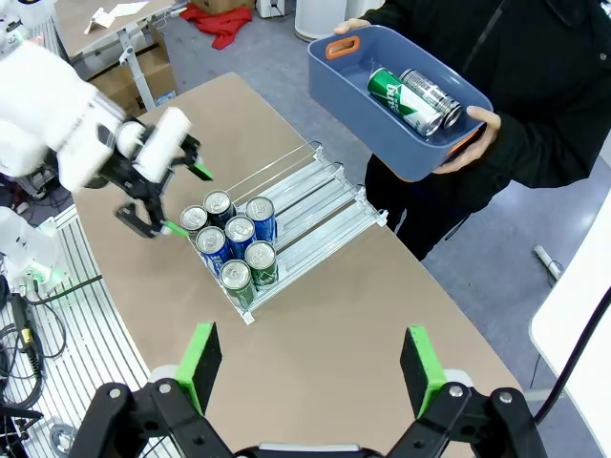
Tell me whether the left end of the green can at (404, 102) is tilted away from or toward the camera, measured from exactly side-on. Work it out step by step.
Ends: left (370, 76); right (437, 129)
Axis, right to left (right, down, forward): x=-0.63, y=-0.71, z=0.31
Result: Away.
